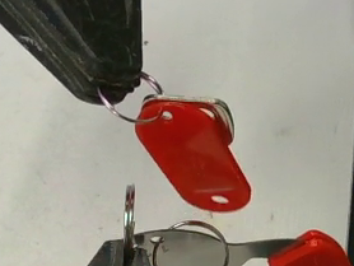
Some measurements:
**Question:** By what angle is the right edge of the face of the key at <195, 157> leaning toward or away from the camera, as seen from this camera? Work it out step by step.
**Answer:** Normal (right, down, forward): (-0.16, 0.66, -0.74)
Result: 11 degrees toward

